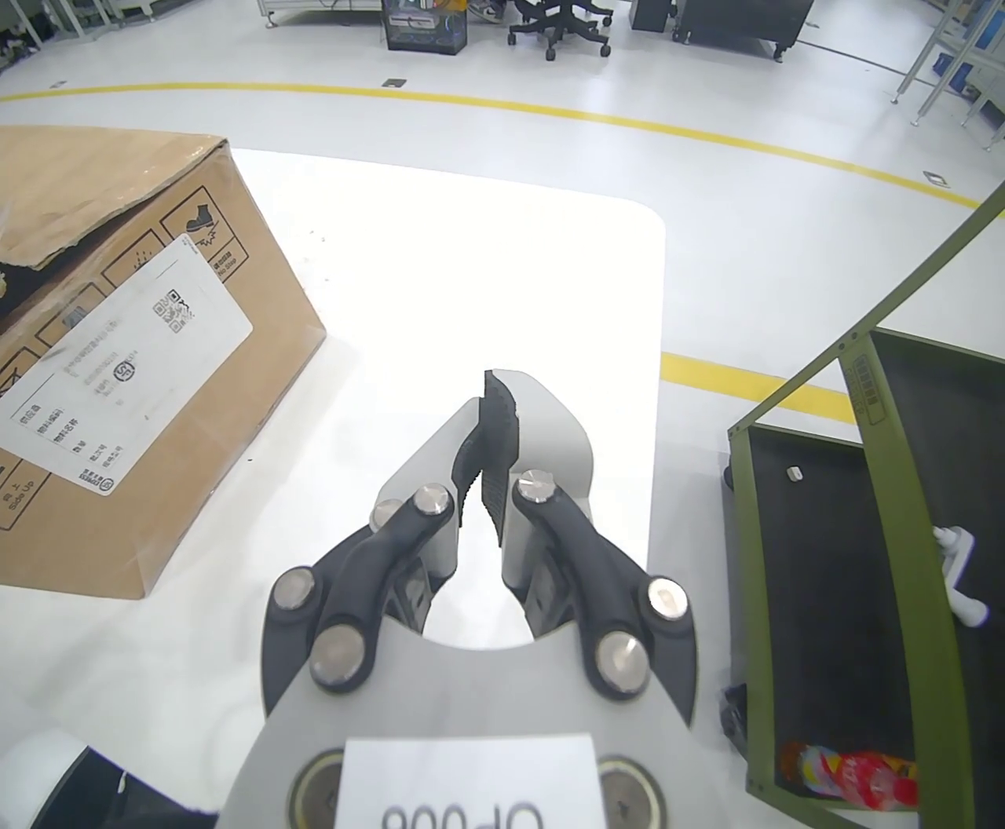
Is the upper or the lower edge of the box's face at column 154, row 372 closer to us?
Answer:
upper
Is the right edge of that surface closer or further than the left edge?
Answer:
further
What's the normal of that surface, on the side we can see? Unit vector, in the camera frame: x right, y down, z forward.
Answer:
x=0.95, y=0.30, z=-0.12
